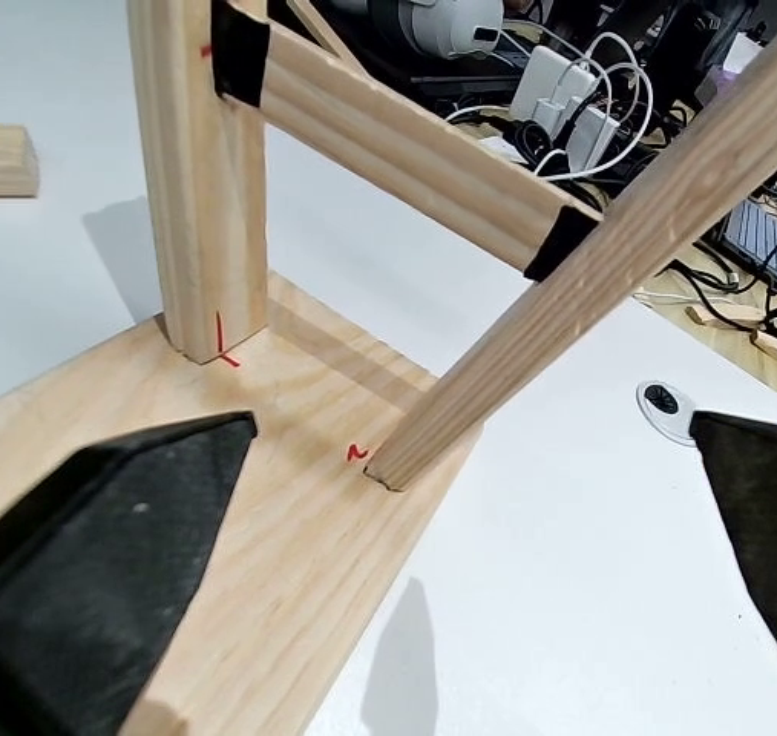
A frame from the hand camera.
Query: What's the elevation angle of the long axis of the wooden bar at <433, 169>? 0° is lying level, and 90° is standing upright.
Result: 1°
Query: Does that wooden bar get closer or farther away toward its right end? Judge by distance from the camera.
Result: closer
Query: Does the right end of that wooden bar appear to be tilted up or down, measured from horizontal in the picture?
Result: down
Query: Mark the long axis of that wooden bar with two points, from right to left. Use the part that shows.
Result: <575, 255> and <258, 65>
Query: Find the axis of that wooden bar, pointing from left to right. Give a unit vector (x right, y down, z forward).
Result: [0.83, 0.52, -0.20]
